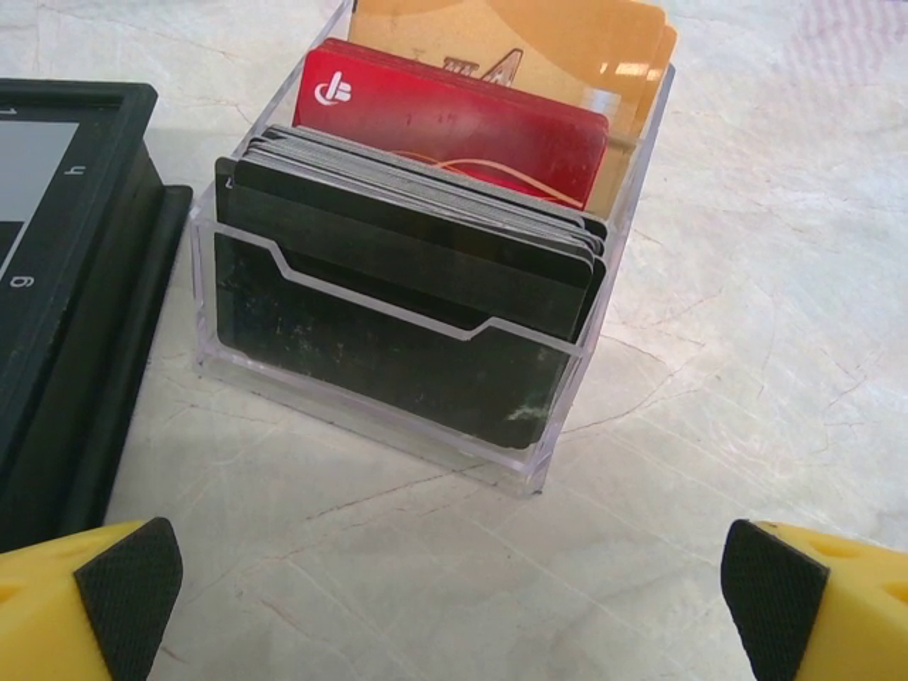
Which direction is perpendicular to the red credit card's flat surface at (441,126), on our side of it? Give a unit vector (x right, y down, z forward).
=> [-0.20, 0.21, -0.96]
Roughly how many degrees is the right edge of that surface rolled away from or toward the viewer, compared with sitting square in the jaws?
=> Toward the viewer by 12 degrees
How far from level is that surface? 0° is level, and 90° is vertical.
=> 50 degrees
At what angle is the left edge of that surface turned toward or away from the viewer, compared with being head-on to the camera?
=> Away from the viewer by 13 degrees
